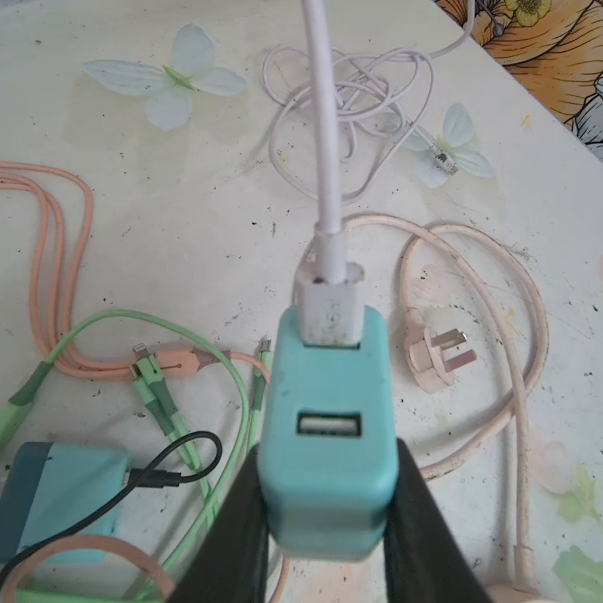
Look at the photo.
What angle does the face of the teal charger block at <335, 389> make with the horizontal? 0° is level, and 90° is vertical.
20 deg
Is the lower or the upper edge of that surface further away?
Upper
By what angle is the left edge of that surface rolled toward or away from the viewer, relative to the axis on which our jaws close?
1 deg toward
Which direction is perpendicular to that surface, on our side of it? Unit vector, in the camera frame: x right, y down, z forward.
(-0.03, -0.58, -0.82)
